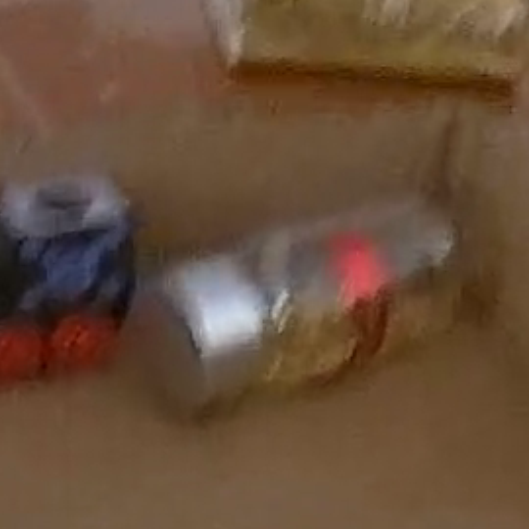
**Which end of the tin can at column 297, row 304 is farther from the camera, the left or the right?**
Right.

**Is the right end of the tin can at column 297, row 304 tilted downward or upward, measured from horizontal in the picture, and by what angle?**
Up by 22 degrees.

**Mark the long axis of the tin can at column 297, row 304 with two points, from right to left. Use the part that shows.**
column 460, row 240 and column 135, row 371

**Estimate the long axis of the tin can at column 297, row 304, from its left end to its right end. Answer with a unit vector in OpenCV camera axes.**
x=0.81, y=-0.32, z=0.49

